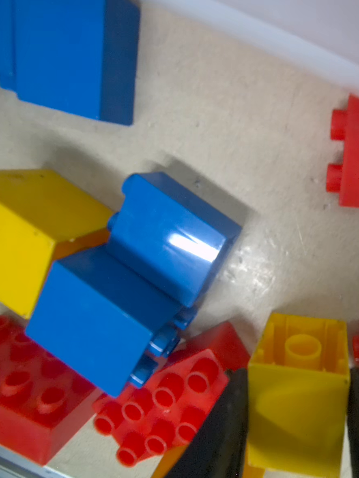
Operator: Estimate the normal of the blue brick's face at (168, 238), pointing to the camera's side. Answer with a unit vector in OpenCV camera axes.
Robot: (-0.50, 0.25, -0.83)
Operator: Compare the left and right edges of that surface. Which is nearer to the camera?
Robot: Right.
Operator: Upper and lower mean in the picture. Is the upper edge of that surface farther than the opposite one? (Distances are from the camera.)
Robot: No.
